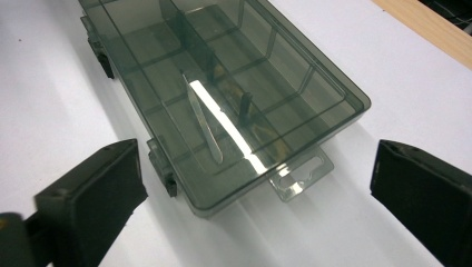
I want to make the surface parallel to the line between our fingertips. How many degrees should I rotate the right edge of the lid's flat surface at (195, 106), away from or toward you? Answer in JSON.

{"turn": "toward", "degrees": 4}

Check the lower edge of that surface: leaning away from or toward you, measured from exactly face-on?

toward

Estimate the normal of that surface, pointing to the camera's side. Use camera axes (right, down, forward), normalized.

x=0.07, y=-0.46, z=-0.89

